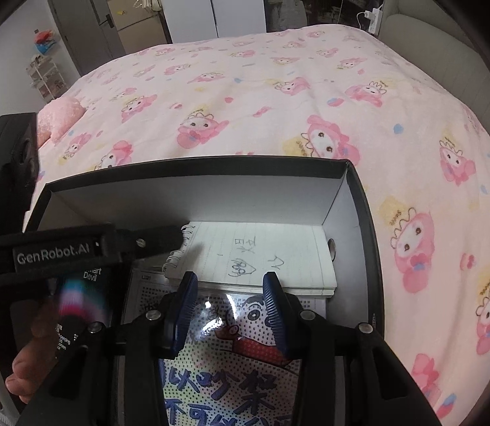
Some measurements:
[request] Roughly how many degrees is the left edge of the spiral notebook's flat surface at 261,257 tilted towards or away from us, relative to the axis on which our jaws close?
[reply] 6° away from us.
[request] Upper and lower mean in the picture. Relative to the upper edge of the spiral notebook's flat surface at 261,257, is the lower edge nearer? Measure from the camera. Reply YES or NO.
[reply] YES
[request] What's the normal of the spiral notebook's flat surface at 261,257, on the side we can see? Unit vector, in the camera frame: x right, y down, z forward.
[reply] (-0.05, -0.76, -0.65)
